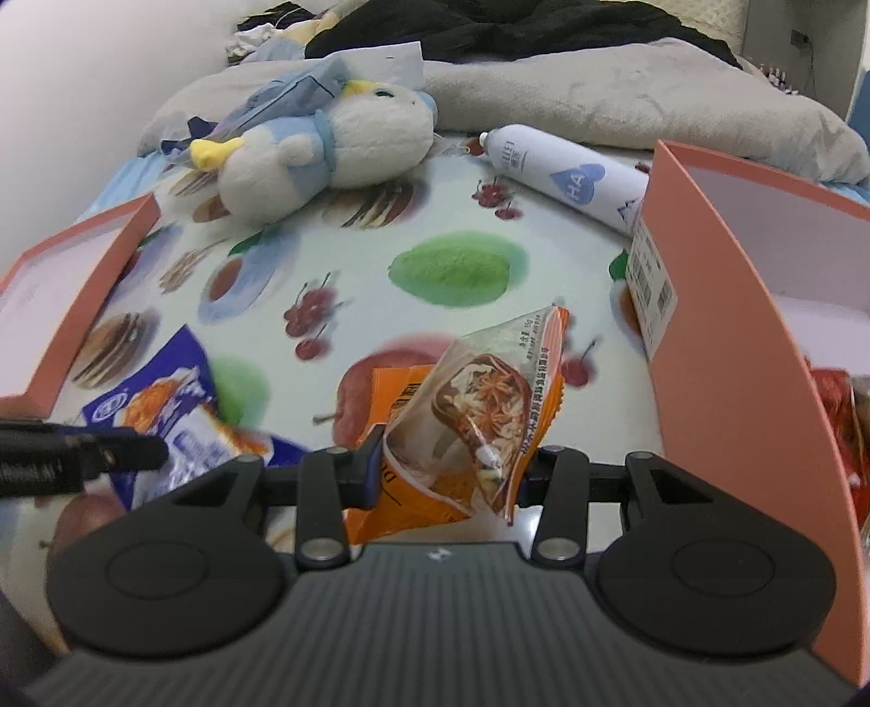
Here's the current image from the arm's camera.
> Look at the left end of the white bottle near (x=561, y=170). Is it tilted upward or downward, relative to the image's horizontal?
up
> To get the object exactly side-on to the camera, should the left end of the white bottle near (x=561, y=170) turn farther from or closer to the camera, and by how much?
turn it closer to the camera by 27°
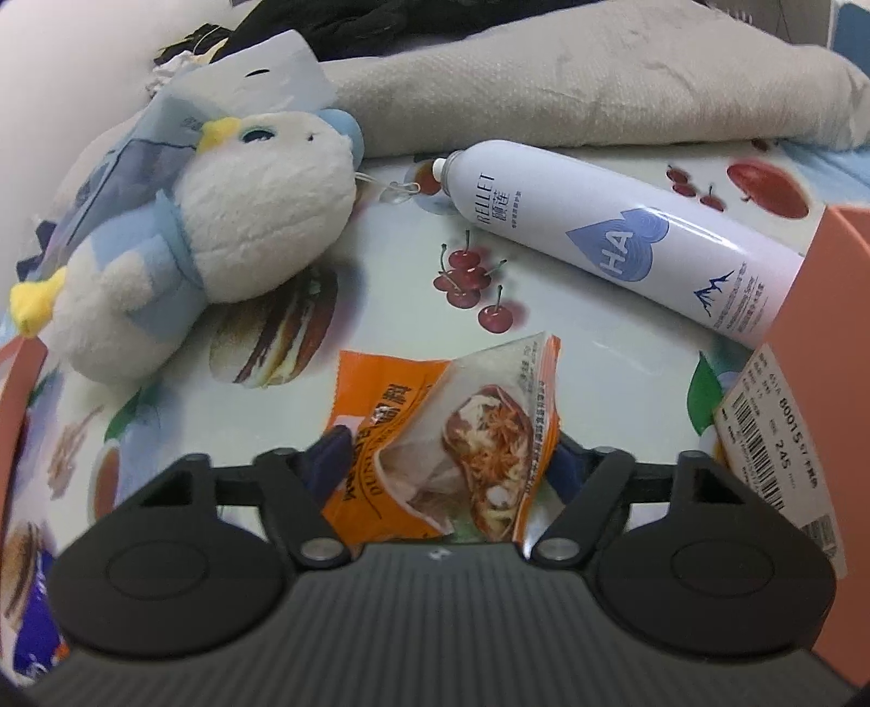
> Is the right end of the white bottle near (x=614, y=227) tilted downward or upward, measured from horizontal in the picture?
down
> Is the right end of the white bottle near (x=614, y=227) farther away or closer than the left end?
closer
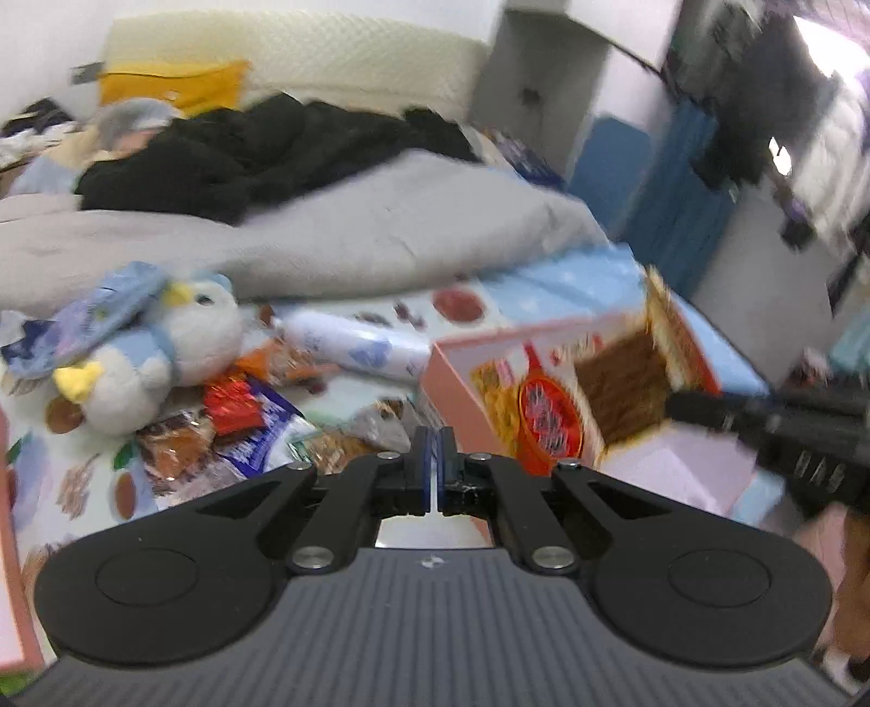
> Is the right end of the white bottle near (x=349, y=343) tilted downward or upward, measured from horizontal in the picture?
down
